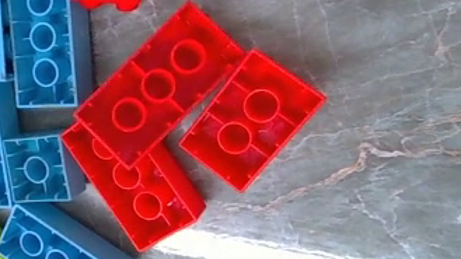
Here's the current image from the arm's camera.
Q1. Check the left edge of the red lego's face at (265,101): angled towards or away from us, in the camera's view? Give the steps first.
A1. Normal (right, down, forward): (-0.25, 0.12, -0.96)
Result: Away from us

